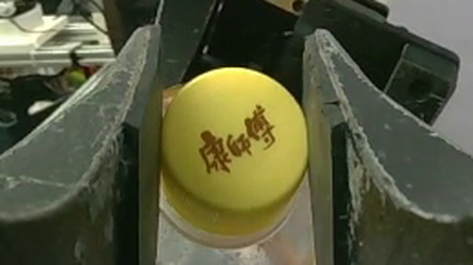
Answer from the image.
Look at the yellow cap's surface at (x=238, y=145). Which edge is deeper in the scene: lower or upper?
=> upper
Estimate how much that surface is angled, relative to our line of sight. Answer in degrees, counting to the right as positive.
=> 7
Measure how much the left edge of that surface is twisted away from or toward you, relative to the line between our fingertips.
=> 7° toward
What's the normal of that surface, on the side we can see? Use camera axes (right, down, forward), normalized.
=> (0.12, -0.18, -0.98)
